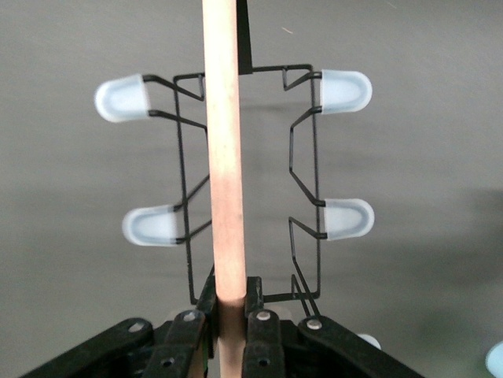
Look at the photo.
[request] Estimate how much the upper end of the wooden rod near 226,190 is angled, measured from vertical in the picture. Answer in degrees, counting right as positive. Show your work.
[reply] Ends: upper 220,0; lower 232,377
Result: -2
